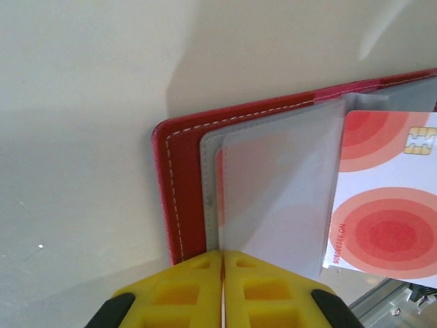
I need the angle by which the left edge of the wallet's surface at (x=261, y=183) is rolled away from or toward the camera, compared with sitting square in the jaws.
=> 32° toward.
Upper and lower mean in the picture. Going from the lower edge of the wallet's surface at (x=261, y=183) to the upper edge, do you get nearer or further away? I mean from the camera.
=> Nearer.
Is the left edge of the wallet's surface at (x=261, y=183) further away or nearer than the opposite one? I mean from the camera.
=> Nearer.
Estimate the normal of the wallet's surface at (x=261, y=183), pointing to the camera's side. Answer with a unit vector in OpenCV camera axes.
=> x=0.52, y=0.35, z=-0.78
